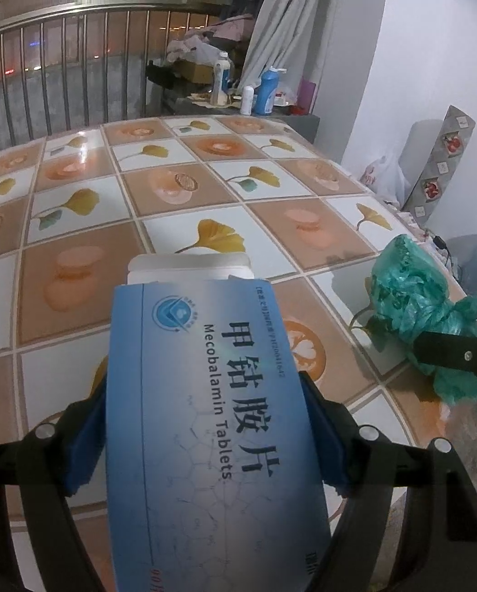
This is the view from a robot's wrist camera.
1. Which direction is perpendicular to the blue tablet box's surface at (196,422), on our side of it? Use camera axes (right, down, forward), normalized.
(0.18, -0.62, -0.77)
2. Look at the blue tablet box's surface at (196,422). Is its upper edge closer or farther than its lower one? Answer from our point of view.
farther
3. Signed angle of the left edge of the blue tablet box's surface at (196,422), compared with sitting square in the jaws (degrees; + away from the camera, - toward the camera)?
-3
